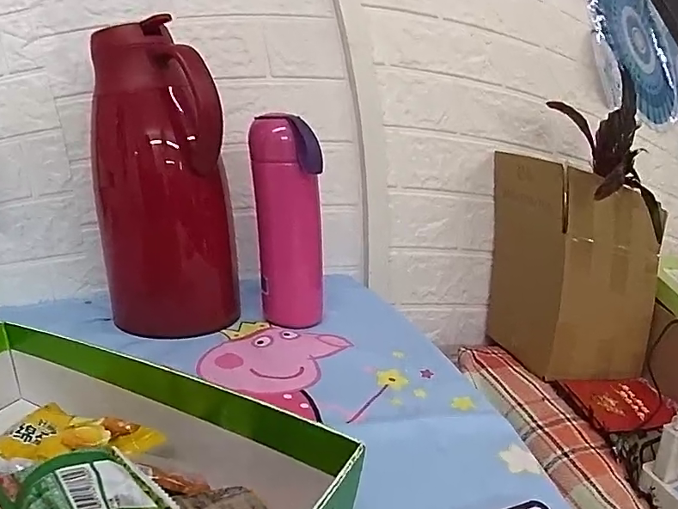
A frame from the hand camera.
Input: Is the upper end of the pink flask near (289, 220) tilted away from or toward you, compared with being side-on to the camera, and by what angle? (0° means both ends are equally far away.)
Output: Toward by 13 degrees.
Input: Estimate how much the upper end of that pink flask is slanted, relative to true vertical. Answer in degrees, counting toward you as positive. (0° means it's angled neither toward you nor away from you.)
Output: 1
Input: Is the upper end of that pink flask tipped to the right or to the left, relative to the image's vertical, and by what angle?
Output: Left by 2 degrees.
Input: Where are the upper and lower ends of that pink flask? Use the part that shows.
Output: (282, 114) and (288, 327)
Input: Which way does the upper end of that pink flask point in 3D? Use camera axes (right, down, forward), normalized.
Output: [0.08, -0.96, -0.27]
